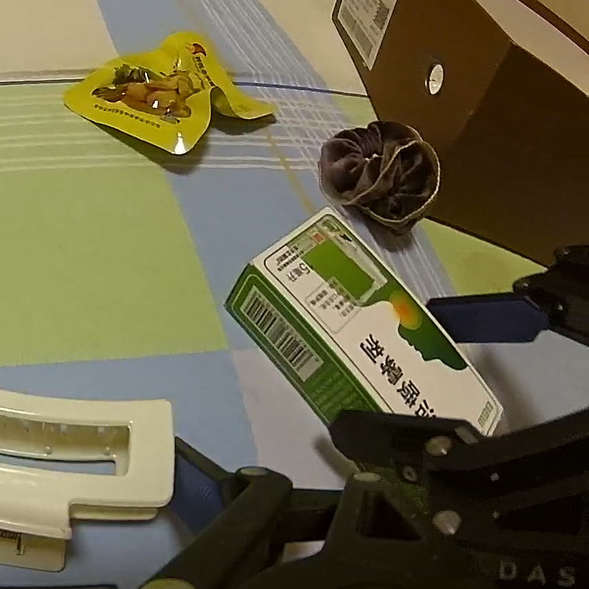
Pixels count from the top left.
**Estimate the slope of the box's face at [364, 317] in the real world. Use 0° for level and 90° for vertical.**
4 degrees

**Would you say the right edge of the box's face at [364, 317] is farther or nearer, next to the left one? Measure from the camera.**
farther

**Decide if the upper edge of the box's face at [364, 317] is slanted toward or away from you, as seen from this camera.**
away from me

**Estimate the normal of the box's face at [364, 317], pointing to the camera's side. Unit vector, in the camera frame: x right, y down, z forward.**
(0.37, -0.53, -0.76)

